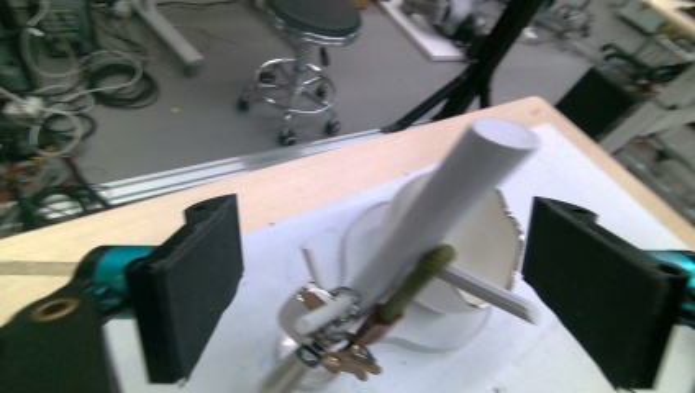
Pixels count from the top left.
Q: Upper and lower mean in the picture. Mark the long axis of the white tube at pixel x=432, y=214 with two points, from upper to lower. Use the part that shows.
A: x=514, y=119 and x=354, y=303
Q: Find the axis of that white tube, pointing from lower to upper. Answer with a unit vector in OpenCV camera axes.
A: x=0.32, y=-0.60, z=-0.73
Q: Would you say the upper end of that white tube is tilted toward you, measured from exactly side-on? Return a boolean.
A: True
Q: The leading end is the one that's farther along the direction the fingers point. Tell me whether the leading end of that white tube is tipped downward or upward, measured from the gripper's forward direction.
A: Down
